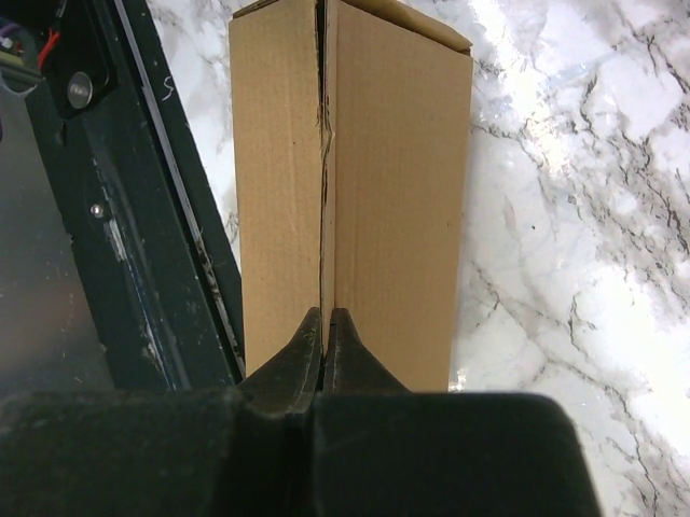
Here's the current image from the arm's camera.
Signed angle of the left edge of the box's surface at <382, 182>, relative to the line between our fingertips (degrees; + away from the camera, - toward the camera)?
-42
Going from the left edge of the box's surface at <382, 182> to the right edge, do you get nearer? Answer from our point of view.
no
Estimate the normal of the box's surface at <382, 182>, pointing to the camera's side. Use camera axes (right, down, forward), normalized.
[0.66, 0.15, -0.73]
